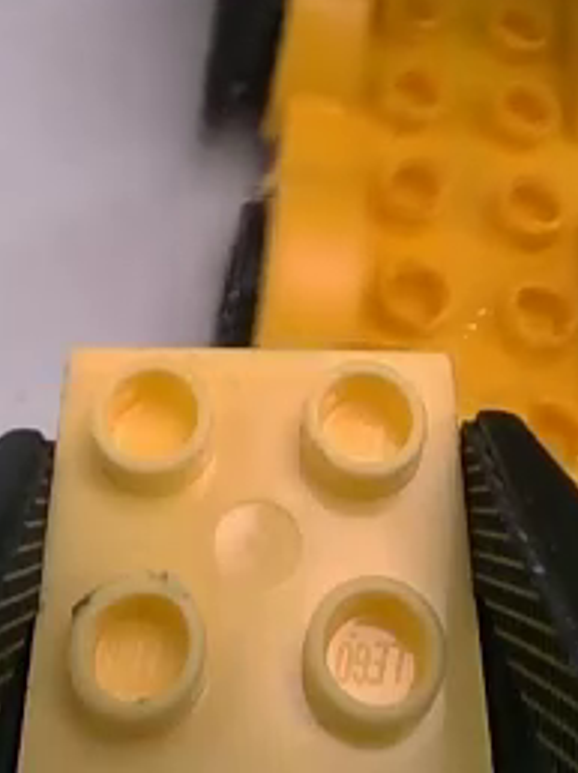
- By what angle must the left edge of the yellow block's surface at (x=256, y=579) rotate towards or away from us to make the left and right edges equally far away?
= turn it 2° away from us
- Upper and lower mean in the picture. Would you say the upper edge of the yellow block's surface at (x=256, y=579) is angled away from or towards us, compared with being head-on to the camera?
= away
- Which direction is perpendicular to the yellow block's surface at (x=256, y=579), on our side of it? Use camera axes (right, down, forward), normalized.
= x=0.06, y=-0.35, z=-0.93
